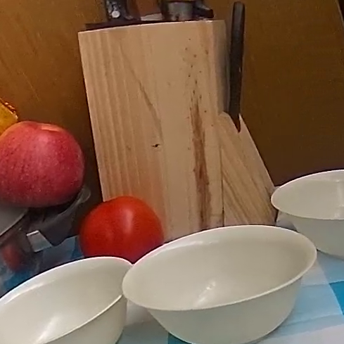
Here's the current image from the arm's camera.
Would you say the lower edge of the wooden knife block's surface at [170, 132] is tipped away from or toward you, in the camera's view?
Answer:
Away
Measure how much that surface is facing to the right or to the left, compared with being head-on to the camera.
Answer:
14 deg left
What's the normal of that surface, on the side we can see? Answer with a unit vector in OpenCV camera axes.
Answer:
x=-0.23, y=0.29, z=-0.93
